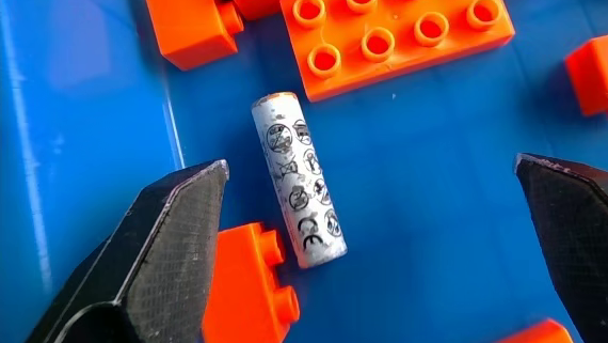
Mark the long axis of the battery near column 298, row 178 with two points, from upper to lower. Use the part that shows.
column 272, row 94 and column 324, row 263
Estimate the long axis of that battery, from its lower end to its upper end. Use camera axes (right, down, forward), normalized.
(-0.30, -0.94, 0.13)
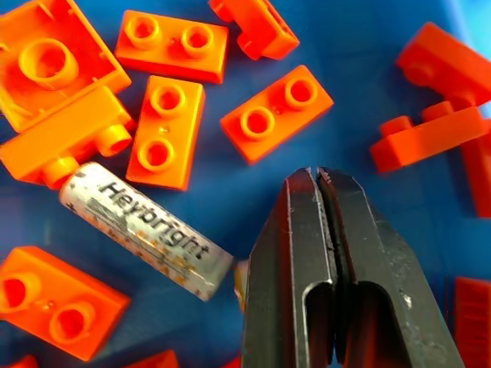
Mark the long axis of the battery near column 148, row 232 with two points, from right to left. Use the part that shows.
column 220, row 283 and column 71, row 176
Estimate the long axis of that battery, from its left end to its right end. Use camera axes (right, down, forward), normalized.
(0.81, 0.59, 0.01)
